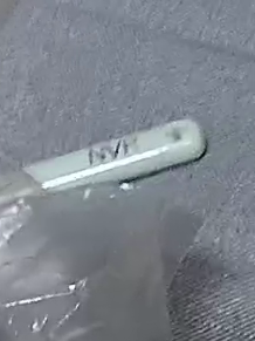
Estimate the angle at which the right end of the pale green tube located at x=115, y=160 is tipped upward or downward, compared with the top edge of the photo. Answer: 15° up
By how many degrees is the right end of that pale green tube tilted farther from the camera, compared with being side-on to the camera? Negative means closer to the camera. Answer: -7
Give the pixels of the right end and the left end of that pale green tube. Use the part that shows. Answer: x=205, y=137 and x=26, y=185
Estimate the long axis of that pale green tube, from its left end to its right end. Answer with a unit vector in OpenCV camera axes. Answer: (0.96, -0.24, -0.10)
